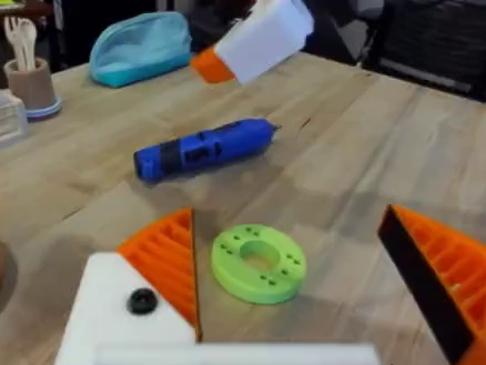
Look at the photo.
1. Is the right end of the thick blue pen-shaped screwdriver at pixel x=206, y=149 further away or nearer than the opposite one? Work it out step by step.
Ends: right x=278, y=128; left x=135, y=170
Axis, left to right (right, down, forward): x=0.81, y=-0.28, z=0.52
Result: Further away
